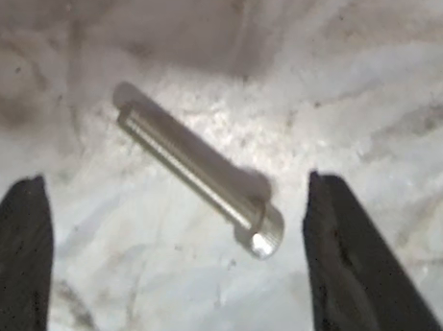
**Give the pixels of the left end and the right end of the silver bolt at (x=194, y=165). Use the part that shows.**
(x=115, y=93) and (x=280, y=242)

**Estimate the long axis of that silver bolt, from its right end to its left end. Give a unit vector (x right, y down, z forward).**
x=-0.67, y=-0.52, z=-0.53

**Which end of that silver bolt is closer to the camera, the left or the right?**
The left end

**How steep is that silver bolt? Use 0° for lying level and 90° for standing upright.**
2 degrees

